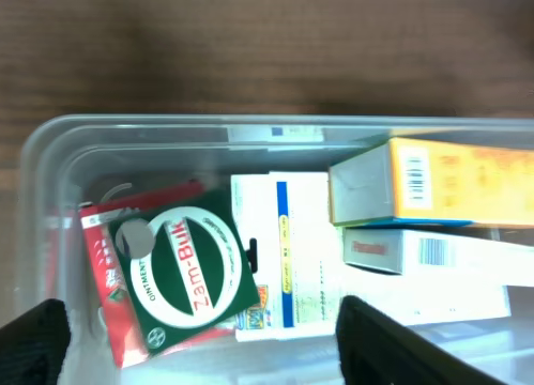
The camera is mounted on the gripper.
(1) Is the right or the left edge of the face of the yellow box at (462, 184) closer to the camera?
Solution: The left edge
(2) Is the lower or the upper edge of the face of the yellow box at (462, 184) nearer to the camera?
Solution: The lower edge
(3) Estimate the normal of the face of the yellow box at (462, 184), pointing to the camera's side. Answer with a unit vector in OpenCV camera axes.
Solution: [0.39, -0.10, -0.91]
